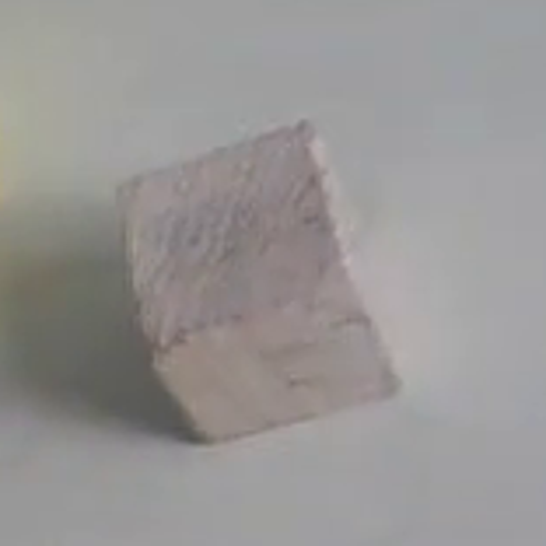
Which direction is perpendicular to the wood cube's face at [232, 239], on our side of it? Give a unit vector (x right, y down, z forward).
[-0.28, -0.52, -0.81]
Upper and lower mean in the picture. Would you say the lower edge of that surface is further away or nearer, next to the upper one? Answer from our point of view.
Nearer
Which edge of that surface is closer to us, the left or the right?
The right edge
